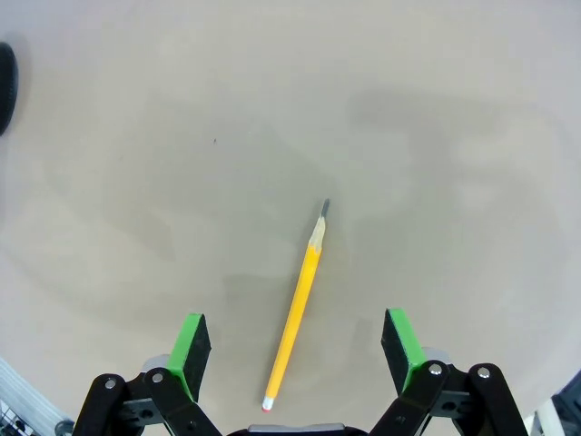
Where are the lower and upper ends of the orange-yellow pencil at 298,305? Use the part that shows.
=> 266,411 and 327,199
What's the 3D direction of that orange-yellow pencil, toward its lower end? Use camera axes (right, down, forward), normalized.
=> (-0.22, 0.93, 0.31)
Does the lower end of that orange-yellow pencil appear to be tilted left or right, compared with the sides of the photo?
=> Left.
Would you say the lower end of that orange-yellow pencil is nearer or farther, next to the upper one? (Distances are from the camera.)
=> Farther.
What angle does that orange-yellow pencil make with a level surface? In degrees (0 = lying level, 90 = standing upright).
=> 0°.
